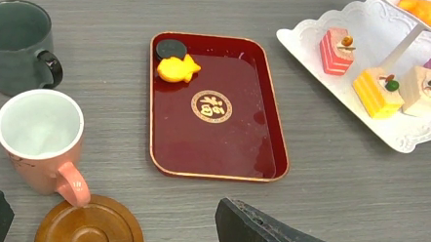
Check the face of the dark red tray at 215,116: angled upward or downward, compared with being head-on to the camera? Upward
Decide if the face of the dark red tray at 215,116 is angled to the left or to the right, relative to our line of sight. To the right
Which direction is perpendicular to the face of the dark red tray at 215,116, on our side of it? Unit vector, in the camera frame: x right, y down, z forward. [0.27, -0.60, -0.76]
